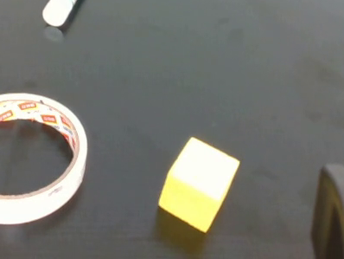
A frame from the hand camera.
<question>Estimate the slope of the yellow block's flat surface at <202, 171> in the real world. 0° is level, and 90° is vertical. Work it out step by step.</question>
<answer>Normal (right, down, forward): x=0.15, y=-0.65, z=-0.75
Up: x=0.18, y=-0.65, z=-0.74
Result: 2°</answer>
